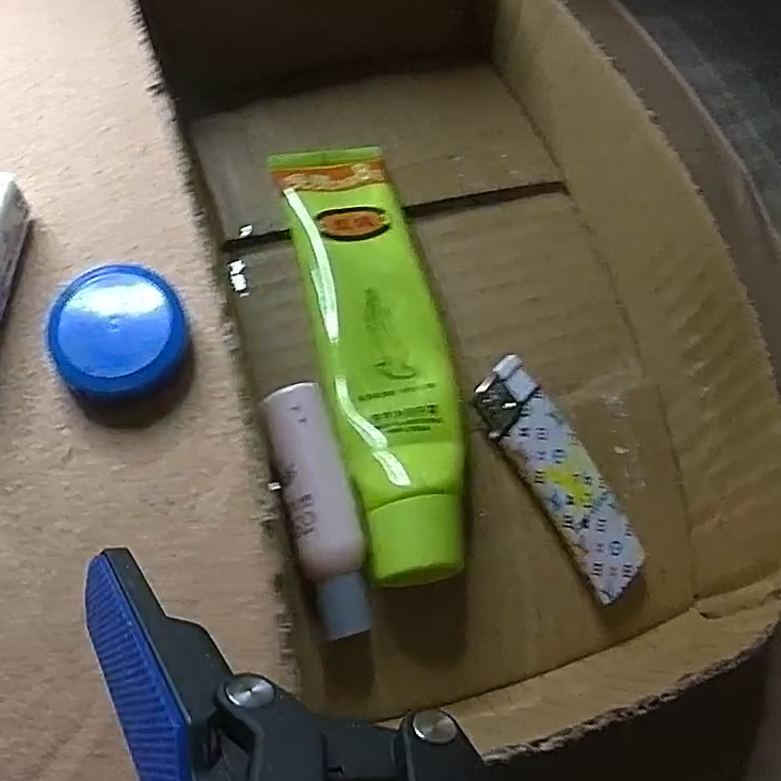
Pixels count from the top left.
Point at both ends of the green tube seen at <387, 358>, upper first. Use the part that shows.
<320, 139> and <419, 585>
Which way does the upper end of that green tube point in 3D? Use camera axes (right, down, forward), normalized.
(-0.19, -0.87, 0.46)
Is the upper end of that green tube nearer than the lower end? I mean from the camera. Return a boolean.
false
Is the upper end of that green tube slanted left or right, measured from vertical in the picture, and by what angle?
left by 13 degrees
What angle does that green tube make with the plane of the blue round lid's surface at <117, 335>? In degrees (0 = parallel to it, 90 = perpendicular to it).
10 degrees
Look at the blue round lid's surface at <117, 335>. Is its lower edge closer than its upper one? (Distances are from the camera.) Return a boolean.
true
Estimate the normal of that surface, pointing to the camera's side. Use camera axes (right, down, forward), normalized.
(0.19, -0.33, -0.93)
